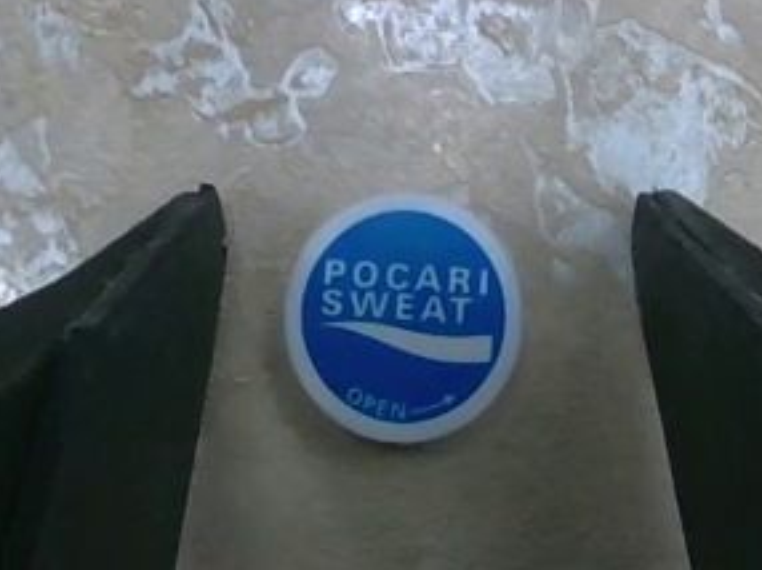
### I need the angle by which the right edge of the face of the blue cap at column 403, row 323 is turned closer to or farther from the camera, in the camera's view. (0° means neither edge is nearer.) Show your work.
Normal (right, down, forward): x=-0.06, y=0.04, z=-1.00
Result: Closer by 2 degrees.

